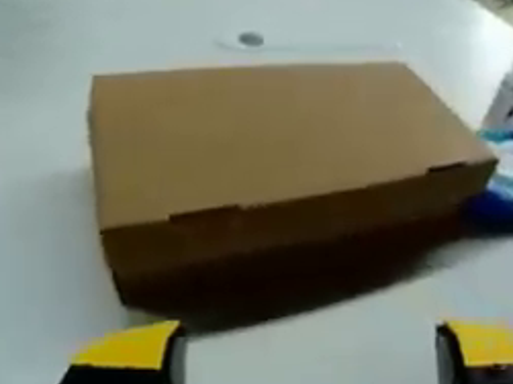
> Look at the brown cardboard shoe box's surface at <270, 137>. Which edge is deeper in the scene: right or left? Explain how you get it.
Normal (right, down, forward): (0.11, -0.69, -0.72)
Result: Right
